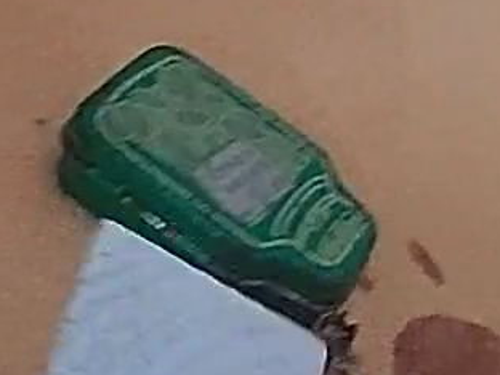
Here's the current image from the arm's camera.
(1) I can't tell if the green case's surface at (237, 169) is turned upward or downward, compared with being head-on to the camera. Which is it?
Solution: Up.
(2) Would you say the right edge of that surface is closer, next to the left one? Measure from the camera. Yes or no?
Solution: No.
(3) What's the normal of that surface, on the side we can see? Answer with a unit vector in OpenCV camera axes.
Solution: [0.40, -0.64, -0.65]
